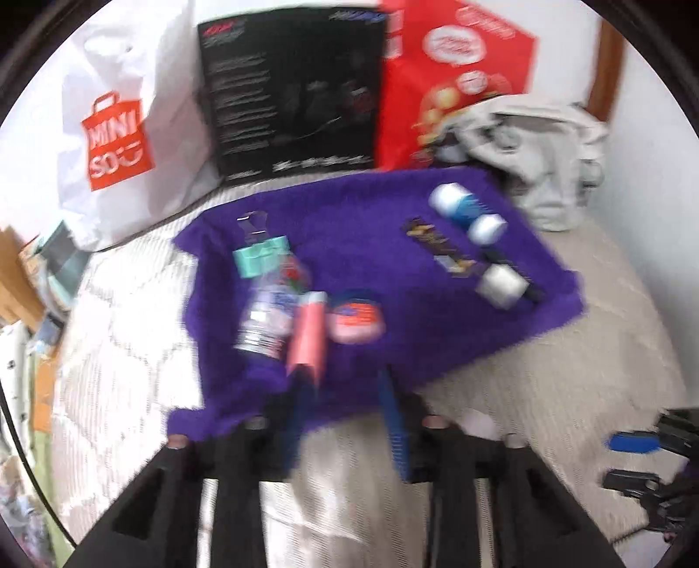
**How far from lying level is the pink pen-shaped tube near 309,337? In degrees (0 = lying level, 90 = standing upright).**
2 deg

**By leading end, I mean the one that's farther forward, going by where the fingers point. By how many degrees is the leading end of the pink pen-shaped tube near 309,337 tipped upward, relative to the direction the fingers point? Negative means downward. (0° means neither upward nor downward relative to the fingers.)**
39

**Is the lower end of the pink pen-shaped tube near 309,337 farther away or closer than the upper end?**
Closer

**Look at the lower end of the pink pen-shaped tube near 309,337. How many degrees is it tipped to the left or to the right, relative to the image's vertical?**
To the left by 6 deg

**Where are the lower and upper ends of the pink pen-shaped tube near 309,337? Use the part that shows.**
304,383 and 314,290

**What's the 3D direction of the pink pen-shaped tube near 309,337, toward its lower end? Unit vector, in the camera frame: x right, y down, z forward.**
(-0.02, 0.77, -0.64)

